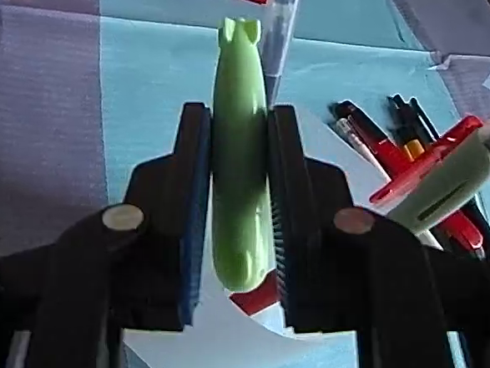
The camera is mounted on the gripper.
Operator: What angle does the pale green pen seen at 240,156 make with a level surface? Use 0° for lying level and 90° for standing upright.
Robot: 22°
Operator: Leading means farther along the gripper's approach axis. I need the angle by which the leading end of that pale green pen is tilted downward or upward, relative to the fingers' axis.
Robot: 46° up
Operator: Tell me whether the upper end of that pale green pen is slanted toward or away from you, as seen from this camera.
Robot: Away
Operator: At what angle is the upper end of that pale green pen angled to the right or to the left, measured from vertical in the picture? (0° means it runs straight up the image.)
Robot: 0°
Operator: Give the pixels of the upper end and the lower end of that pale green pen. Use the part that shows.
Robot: 240,17 and 241,294
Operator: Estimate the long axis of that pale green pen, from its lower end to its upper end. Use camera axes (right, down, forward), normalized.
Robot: x=-0.01, y=-0.99, z=0.13
